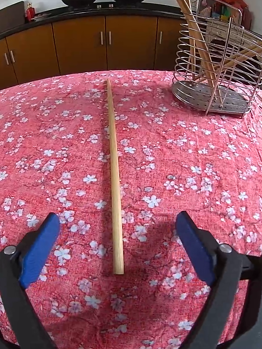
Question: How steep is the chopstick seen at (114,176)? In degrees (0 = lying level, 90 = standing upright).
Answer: 0 degrees.

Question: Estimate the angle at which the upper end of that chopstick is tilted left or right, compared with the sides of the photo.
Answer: 3 degrees left.

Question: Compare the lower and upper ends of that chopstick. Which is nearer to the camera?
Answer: Lower.

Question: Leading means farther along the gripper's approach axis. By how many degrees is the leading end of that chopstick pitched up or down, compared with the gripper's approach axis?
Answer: 38 degrees up.

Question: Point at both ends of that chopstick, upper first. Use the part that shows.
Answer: (109,78) and (120,274)

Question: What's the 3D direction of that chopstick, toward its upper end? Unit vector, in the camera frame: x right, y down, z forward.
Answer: x=-0.10, y=-0.82, z=0.57

